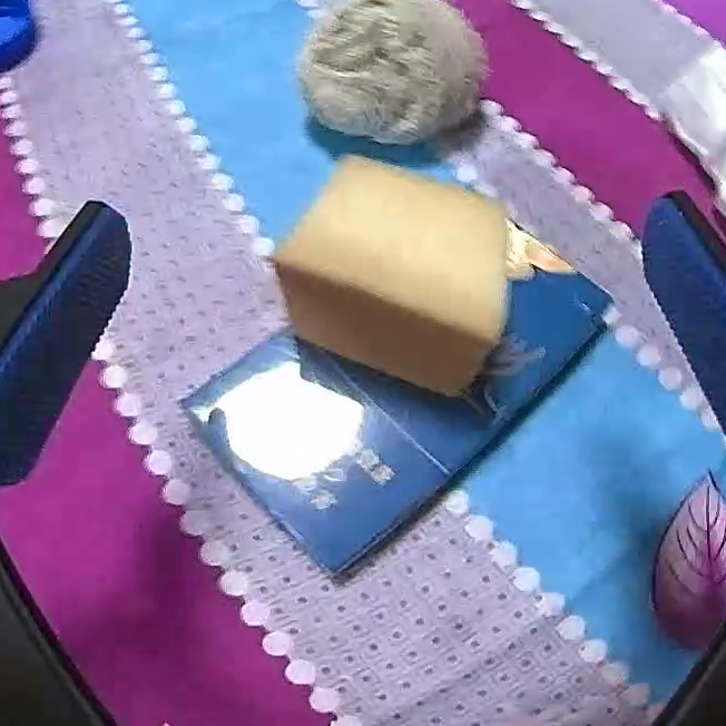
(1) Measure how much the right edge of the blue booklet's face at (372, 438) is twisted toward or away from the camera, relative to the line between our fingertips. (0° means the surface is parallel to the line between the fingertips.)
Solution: 2 deg away from the camera.
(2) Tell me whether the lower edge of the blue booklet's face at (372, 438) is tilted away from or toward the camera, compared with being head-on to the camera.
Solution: Toward the camera.
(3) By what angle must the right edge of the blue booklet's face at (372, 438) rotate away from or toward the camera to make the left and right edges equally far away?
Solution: Turn it 2 deg toward the camera.
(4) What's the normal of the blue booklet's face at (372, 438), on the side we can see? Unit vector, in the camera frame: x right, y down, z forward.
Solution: x=0.02, y=-0.34, z=-0.94
